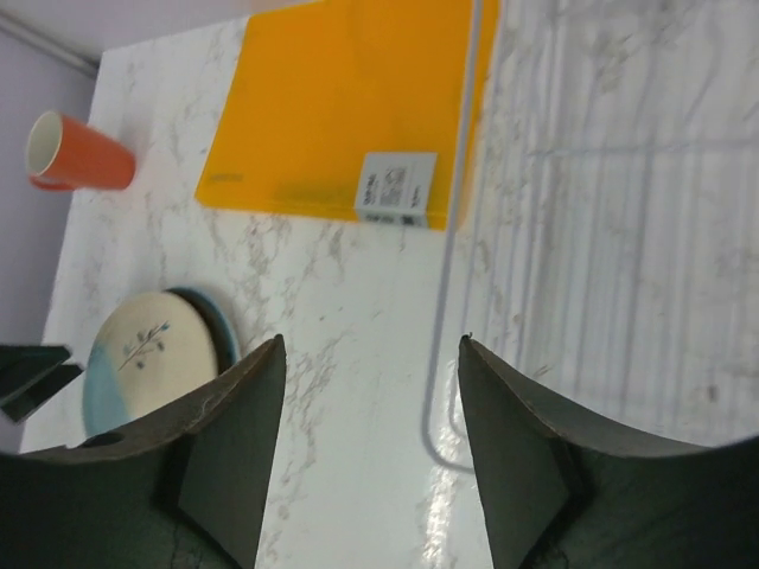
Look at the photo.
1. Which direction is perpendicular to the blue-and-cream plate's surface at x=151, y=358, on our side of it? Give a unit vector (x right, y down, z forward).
[-0.42, -0.16, -0.89]
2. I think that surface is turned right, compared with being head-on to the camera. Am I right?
No.
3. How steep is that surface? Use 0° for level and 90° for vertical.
5 degrees.
